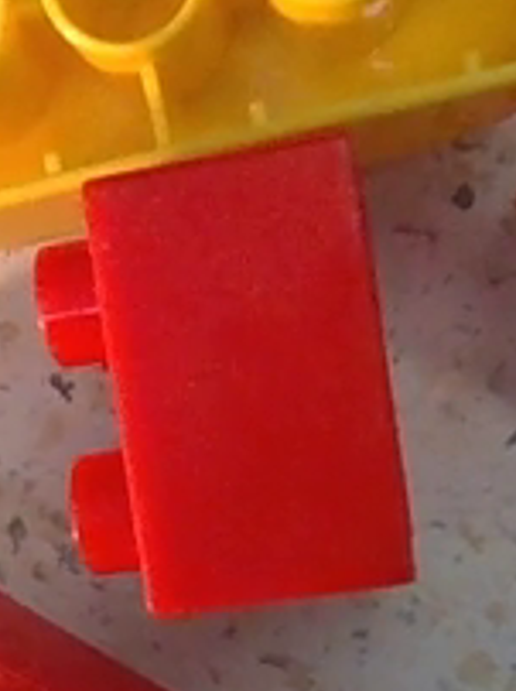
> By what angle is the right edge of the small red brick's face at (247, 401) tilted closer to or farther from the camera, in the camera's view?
7 deg closer
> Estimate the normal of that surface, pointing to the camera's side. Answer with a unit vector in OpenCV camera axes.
(-0.11, -0.03, -0.99)
